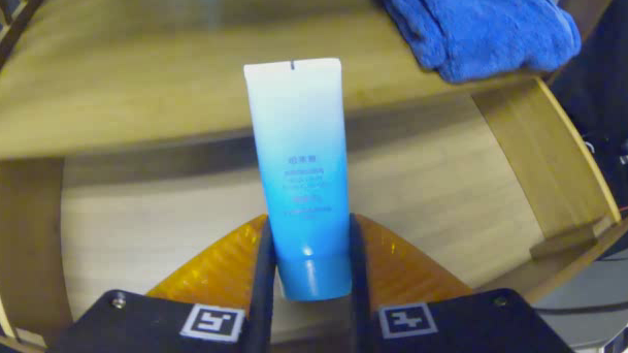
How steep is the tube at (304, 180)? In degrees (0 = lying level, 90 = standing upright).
37 deg
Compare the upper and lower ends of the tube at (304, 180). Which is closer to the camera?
Upper
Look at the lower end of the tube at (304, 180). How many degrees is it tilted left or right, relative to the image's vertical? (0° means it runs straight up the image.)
5 deg right
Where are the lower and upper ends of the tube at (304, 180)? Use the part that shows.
(316, 300) and (294, 60)
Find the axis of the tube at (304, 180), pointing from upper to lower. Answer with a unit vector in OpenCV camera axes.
(0.07, 0.96, 0.27)
